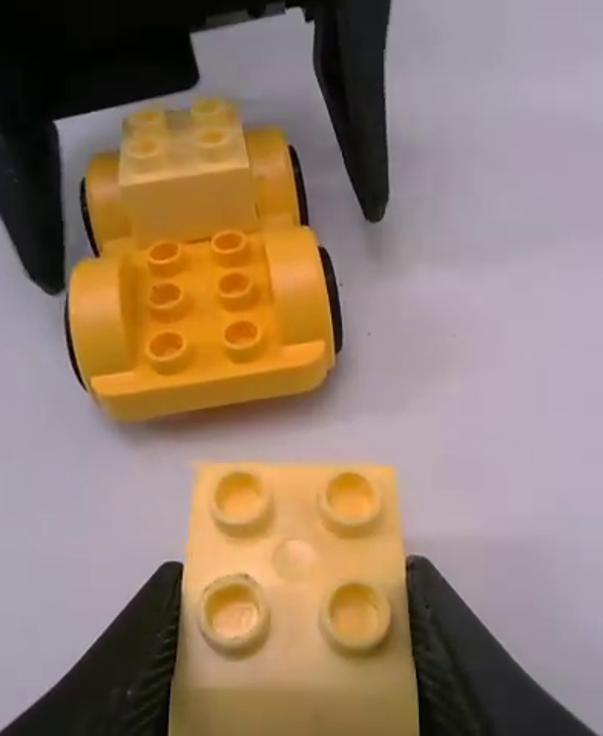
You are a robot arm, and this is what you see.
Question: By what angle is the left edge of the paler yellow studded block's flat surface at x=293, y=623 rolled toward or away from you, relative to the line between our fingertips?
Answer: toward me by 1°

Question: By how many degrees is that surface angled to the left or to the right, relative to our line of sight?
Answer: to the right by 1°

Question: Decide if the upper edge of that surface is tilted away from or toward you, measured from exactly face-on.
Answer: away from me

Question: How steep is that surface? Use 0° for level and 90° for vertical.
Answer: 7°

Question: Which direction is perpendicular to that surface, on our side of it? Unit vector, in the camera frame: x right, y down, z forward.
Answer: (0.02, -0.59, -0.80)

